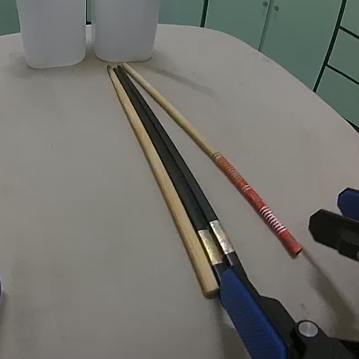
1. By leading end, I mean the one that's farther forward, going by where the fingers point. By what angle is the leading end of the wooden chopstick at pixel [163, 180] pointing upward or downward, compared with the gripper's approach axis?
33 degrees up.
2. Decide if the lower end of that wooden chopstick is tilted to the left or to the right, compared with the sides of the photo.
Right.
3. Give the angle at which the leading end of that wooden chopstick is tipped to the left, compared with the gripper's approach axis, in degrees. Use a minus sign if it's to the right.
14
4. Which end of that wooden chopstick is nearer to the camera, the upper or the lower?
Lower.
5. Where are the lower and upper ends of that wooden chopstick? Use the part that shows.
[212, 296] and [106, 66]
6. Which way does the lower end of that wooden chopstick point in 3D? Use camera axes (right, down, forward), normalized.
(0.36, 0.70, -0.61)
